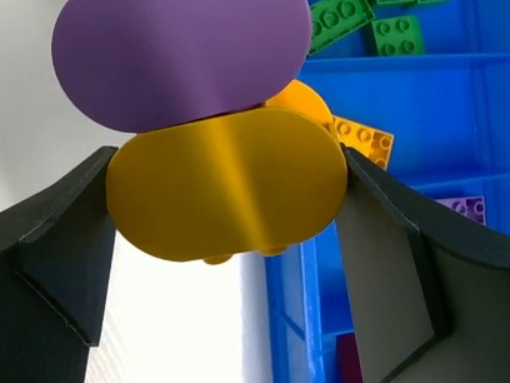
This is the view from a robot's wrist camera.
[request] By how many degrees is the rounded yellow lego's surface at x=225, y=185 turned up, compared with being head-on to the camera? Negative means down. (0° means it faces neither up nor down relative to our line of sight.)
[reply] -25
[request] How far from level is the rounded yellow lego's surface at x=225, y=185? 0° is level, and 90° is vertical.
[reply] 26 degrees
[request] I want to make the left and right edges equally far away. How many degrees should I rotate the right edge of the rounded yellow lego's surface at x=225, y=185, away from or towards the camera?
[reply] turn it 4 degrees away from the camera
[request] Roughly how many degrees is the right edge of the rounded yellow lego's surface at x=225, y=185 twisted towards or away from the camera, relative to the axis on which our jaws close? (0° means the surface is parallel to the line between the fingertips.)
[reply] 3 degrees towards
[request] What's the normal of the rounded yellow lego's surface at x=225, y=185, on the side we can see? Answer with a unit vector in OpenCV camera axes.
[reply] [-0.01, 0.43, -0.90]
